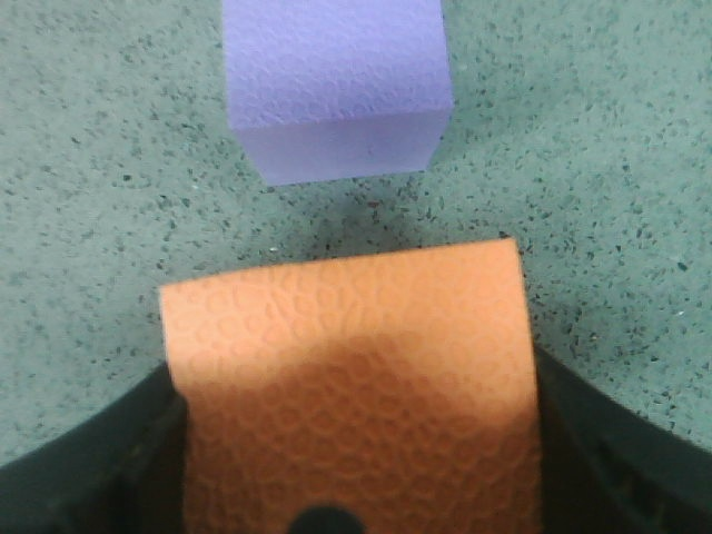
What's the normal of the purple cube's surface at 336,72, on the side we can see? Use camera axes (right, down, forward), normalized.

x=-0.02, y=-0.12, z=-0.99

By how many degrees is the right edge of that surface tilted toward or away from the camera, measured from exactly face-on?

Toward by 3 degrees

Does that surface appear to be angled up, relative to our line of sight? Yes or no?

Yes

